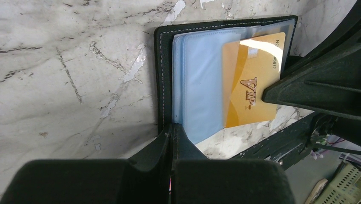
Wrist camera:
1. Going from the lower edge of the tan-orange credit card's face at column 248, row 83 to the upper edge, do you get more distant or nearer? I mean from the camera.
Nearer
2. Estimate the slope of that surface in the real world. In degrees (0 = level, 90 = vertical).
22 deg
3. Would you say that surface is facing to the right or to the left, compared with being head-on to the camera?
To the right
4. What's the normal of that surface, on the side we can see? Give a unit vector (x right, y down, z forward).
(0.16, 0.44, -0.88)
